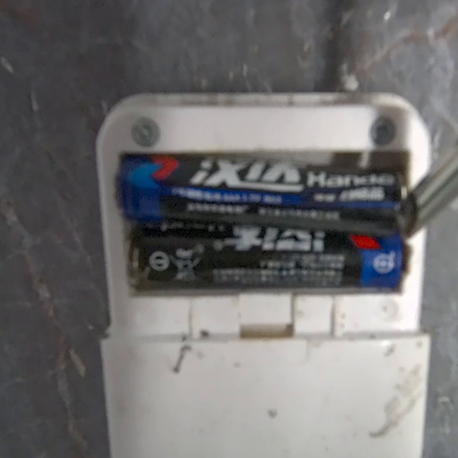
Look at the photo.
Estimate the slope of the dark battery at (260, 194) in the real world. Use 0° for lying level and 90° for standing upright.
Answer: 8 degrees
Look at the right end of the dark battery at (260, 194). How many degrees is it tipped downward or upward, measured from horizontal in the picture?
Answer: 4 degrees downward
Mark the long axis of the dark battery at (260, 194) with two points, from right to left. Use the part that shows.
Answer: (402, 203) and (117, 185)
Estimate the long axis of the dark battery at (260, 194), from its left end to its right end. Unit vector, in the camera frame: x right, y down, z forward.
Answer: (1.00, 0.06, -0.05)
